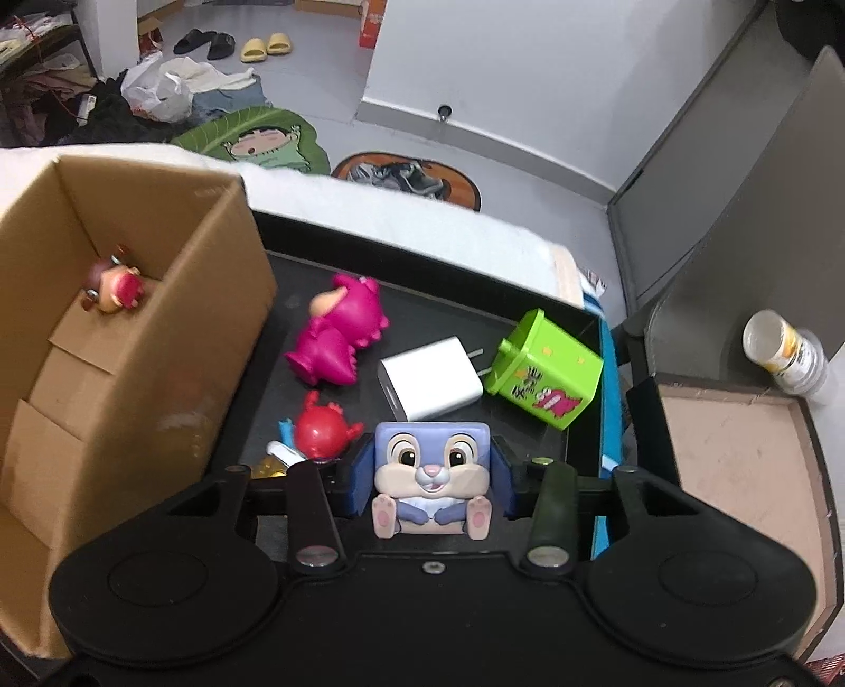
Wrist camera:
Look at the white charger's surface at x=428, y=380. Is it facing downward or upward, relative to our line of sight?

Up.

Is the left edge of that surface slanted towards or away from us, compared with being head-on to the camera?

Towards.

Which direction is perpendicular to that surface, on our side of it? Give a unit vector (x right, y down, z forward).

(0.15, -0.57, -0.81)

